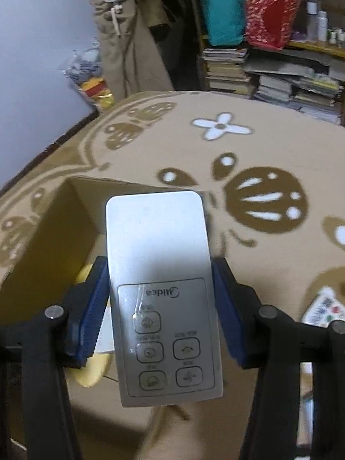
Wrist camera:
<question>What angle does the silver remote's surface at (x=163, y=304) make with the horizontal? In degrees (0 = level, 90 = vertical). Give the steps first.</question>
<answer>Normal (right, down, forward): x=0.04, y=-0.25, z=-0.97
Up: x=-0.17, y=-0.53, z=-0.83
Result: 22°</answer>
